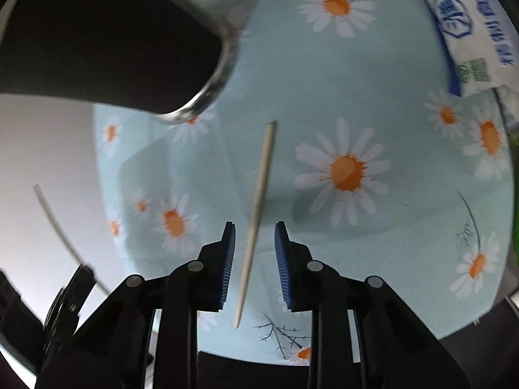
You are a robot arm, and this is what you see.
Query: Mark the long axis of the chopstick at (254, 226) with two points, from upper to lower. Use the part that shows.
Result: (271, 121) and (235, 329)
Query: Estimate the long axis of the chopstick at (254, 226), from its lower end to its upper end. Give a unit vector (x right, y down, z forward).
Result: x=0.16, y=-0.96, z=-0.22
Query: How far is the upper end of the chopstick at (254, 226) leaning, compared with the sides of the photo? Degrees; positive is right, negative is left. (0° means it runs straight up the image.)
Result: 10
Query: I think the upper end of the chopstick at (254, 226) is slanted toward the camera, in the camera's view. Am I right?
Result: yep
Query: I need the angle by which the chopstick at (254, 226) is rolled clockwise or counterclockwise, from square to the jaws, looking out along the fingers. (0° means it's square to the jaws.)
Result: clockwise by 9 degrees
